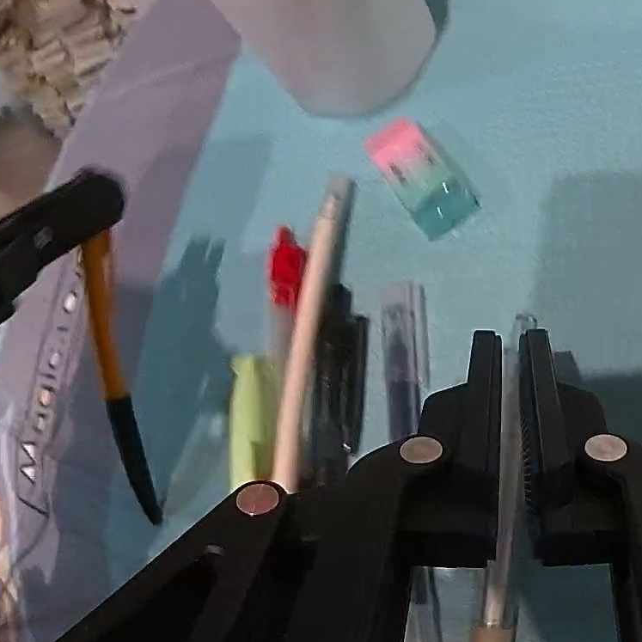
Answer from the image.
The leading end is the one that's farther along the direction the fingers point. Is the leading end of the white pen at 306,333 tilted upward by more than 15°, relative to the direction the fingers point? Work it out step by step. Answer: Ends: upper 341,176; lower 281,490
Axis, lower to upper (right, down, forward): [0.19, -0.91, 0.36]
Fingers: [0.32, -0.45, 0.83]
Result: yes
